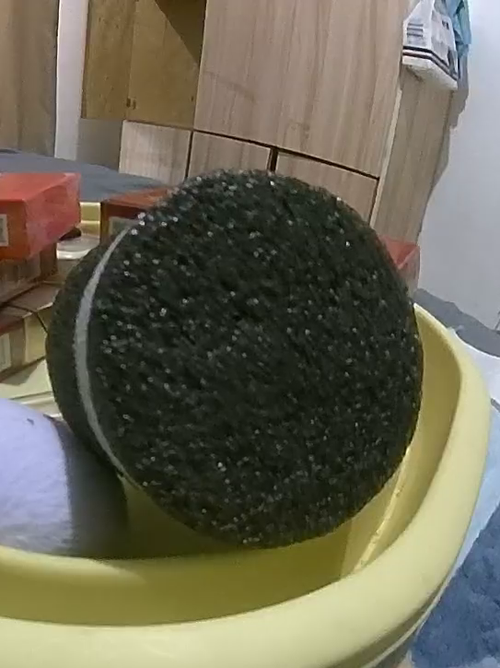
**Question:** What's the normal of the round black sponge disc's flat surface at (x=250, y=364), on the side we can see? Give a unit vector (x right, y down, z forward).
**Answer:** (0.46, -0.01, -0.89)

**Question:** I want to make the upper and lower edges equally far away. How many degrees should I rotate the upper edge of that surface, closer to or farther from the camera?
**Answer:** Turn it 3° farther from the camera

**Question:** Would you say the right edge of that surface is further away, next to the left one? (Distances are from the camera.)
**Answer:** Yep

